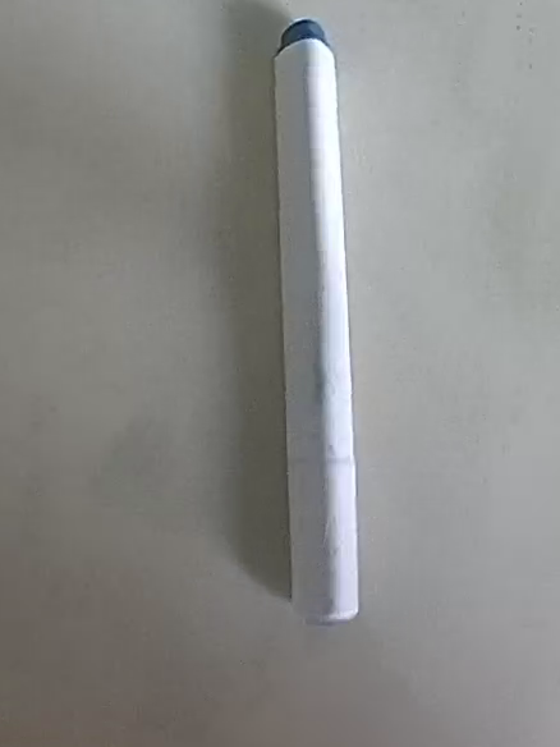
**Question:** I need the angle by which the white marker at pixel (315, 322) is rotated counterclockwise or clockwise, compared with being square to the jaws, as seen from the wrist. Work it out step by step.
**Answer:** Ends: upper (305, 19); lower (324, 623)
Axis, lower to upper (right, down, forward): x=-0.02, y=-0.99, z=0.11
Fingers: x=0.00, y=-0.43, z=0.90
Result: 2 degrees CCW

